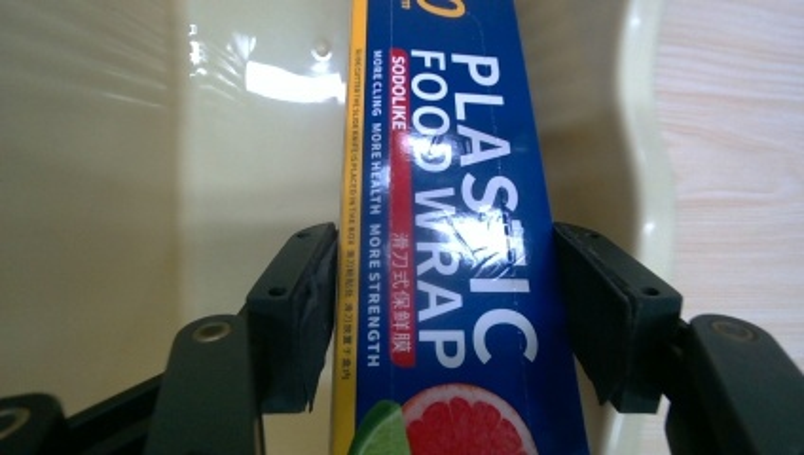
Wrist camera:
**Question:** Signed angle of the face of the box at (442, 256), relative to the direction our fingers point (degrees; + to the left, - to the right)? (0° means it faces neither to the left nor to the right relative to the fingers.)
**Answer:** -10

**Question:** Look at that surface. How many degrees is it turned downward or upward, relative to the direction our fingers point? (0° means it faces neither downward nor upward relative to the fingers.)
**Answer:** 36° upward

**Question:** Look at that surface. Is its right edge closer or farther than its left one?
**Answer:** Farther

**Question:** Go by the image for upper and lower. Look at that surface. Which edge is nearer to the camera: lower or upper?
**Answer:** The lower edge

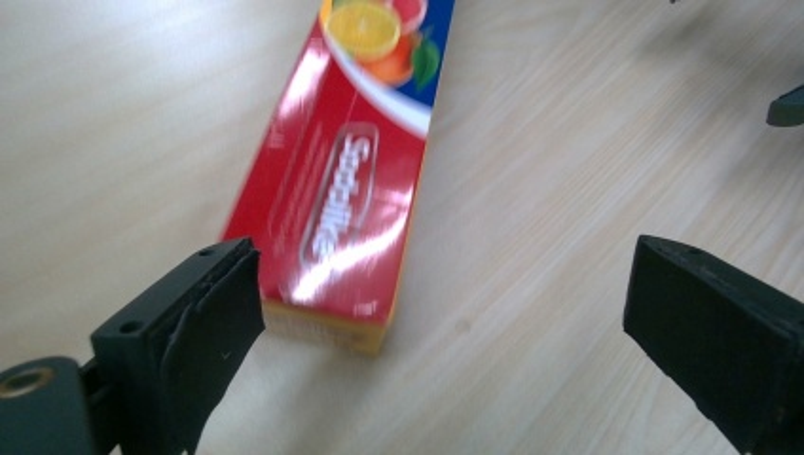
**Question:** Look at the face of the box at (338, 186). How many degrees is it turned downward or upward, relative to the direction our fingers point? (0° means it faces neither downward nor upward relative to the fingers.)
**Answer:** 41° upward

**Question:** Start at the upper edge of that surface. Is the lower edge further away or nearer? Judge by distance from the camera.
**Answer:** Nearer

